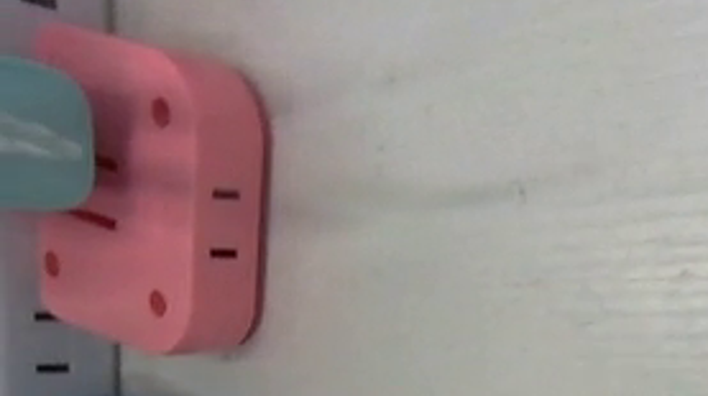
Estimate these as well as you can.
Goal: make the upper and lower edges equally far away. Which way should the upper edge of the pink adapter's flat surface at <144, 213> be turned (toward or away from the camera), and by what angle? turn it 2 deg toward the camera
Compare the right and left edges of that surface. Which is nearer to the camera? the right edge
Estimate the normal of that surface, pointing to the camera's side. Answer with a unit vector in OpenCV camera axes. [-0.73, -0.06, -0.68]
